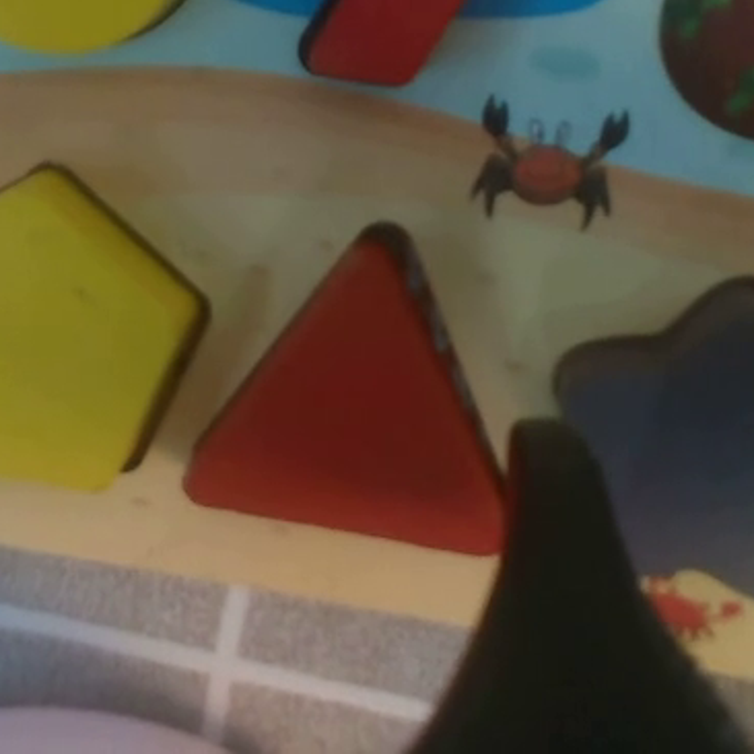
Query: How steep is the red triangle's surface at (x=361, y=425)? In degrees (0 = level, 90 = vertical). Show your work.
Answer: Normal (right, down, forward): (-0.07, 0.29, -0.95)
Up: (-0.09, 0.38, -0.92)
Result: 5°
